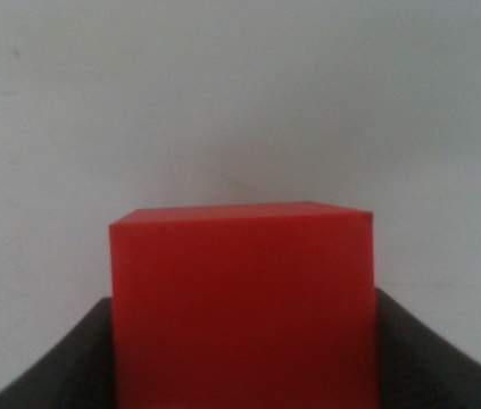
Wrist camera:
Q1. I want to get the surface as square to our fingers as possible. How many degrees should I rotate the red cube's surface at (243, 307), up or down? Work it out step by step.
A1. Normal (right, down, forward): [0.08, -0.04, -1.00]
Fingers: [-0.03, -0.37, 0.93]
Result: Turn it 24° down

